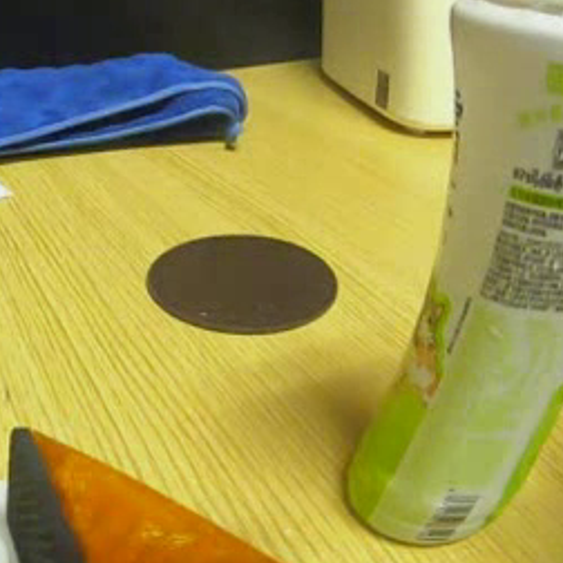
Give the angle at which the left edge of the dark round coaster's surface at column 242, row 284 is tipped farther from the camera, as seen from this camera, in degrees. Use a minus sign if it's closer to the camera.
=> -7
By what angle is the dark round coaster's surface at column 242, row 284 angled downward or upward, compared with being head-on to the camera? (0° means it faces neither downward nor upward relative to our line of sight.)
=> 56° up.
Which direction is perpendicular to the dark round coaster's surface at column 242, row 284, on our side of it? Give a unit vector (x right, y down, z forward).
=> (0.10, -0.83, -0.55)
